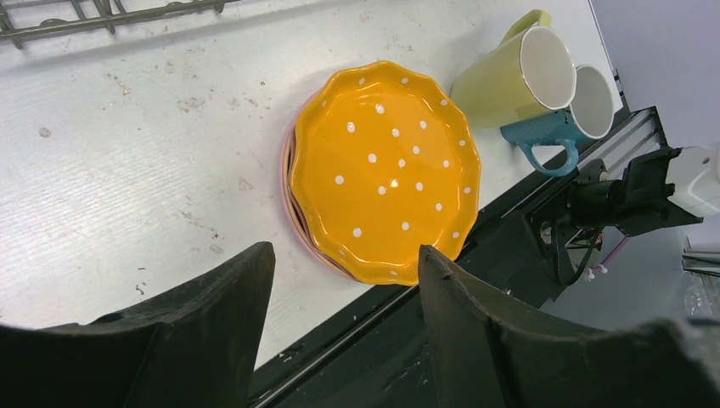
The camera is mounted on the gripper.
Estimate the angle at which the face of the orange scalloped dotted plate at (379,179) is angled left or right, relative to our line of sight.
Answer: Right by 32 degrees.
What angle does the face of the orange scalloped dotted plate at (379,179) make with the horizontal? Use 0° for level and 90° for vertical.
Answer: 1 degree.
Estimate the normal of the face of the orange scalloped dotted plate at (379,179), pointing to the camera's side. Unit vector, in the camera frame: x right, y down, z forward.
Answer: x=0.47, y=-0.05, z=-0.88
